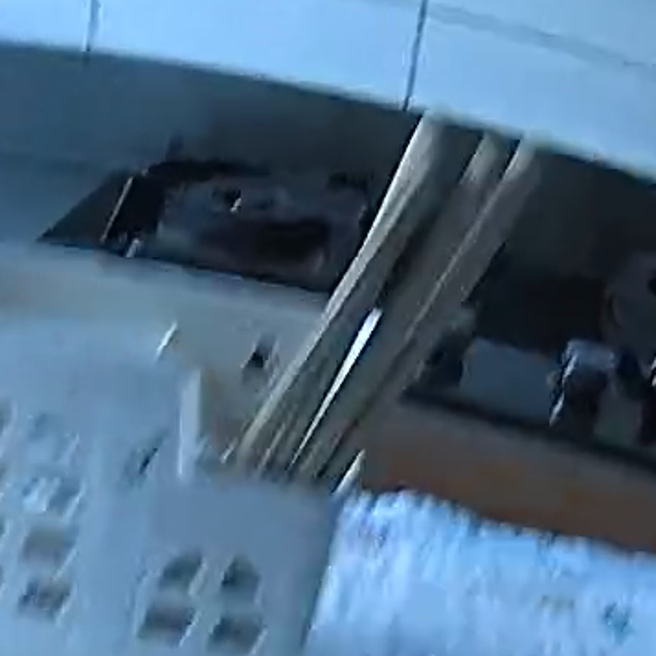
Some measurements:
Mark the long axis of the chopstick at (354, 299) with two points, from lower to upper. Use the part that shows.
(250, 475) and (454, 123)
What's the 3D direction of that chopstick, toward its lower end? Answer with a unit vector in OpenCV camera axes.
x=-0.38, y=0.65, z=0.66
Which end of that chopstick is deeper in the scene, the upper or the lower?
the lower end
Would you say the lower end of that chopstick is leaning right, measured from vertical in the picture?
no
